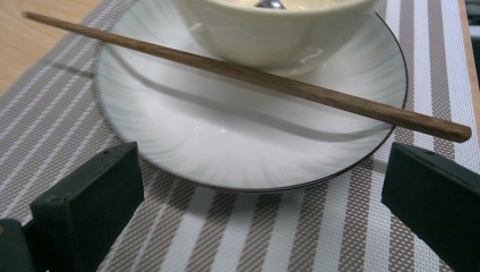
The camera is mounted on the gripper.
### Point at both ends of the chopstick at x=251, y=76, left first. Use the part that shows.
x=24, y=14 and x=470, y=136

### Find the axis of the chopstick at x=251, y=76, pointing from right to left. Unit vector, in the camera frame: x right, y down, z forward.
(-0.94, -0.30, 0.18)

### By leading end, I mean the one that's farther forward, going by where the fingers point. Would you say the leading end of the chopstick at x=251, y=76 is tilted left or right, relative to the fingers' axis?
Left.

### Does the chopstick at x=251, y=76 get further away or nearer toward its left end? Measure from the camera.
Further away.

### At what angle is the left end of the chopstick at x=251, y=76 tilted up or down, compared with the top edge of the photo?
Up by 15°.

